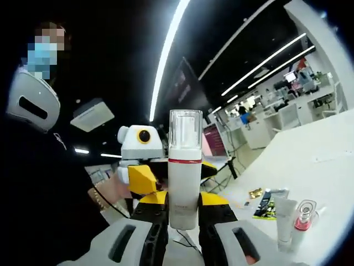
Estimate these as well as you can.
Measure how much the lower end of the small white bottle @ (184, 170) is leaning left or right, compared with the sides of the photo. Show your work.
Ends: lower (182, 229); upper (187, 109)
Result: 3° left
